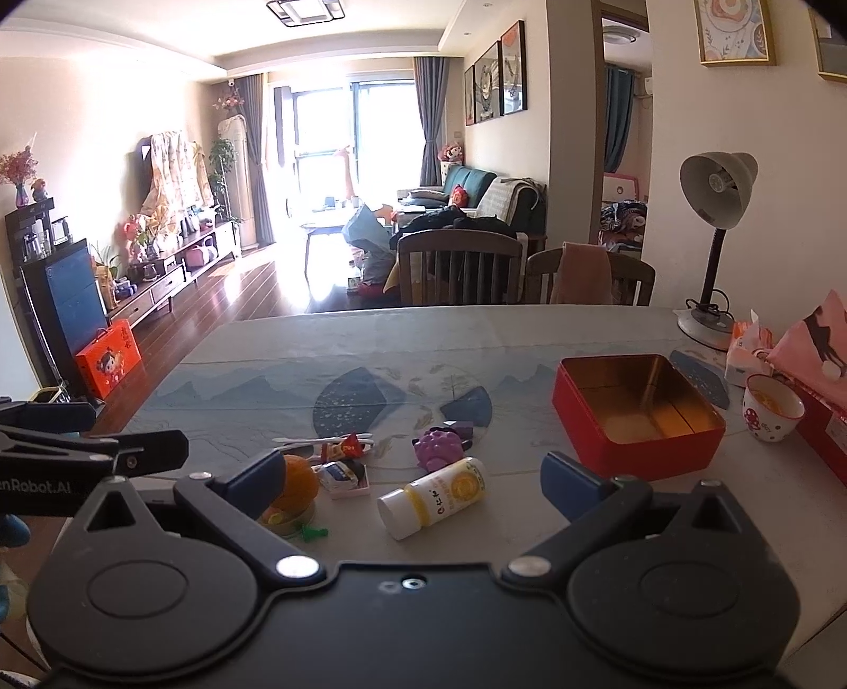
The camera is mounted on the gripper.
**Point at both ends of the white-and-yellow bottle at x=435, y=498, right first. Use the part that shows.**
x=486, y=470 and x=383, y=524

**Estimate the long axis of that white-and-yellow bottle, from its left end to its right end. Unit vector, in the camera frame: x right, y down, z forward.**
[0.85, -0.30, 0.44]

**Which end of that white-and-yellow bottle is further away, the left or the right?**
the right end

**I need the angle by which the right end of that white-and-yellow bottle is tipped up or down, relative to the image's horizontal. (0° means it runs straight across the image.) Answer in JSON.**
{"direction": "up", "degrees": 27}

